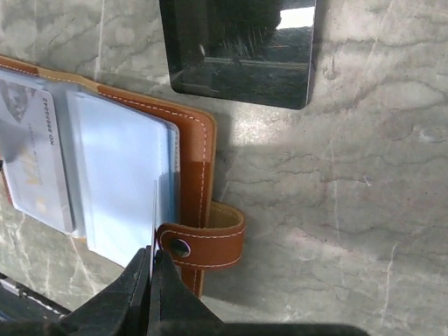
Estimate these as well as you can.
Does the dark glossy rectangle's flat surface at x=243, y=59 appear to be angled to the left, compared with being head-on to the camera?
yes

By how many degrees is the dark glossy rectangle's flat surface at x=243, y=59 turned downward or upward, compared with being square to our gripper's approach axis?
up by 10 deg

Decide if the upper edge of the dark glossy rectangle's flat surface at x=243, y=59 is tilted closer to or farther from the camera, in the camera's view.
closer

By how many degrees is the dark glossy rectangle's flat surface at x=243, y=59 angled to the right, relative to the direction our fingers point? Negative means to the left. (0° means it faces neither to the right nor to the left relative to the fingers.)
-35

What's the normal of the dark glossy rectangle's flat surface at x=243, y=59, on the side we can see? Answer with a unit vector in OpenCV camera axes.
[-0.47, 0.46, -0.75]

